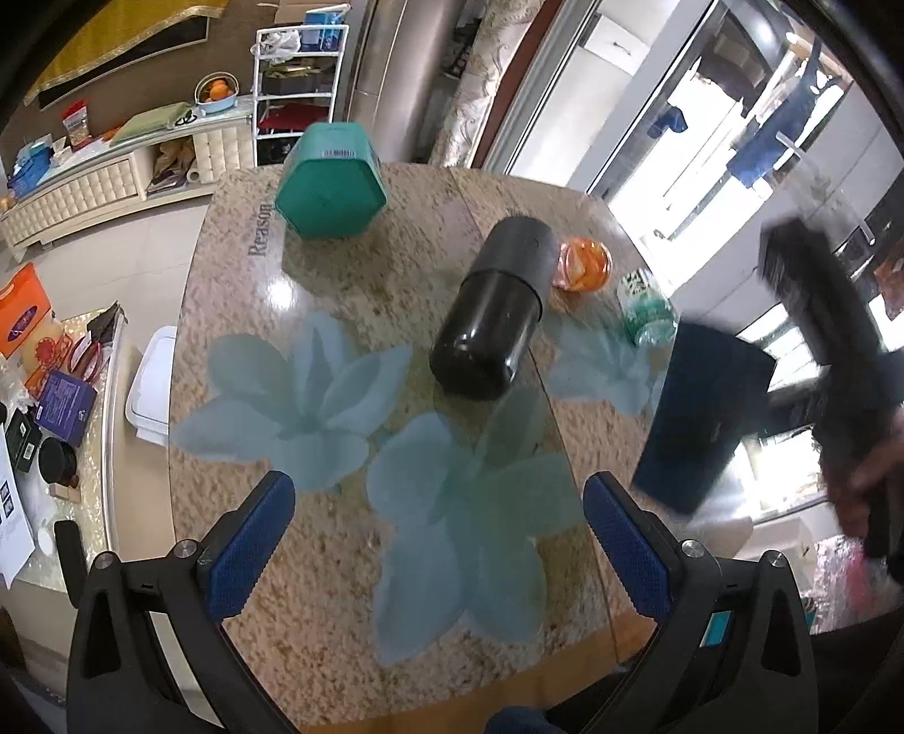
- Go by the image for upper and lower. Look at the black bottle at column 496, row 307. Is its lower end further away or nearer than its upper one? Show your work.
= Ends: lower column 455, row 395; upper column 536, row 219
Axis, upper to lower (right, down, forward): [-0.41, 0.82, -0.40]
Result: nearer
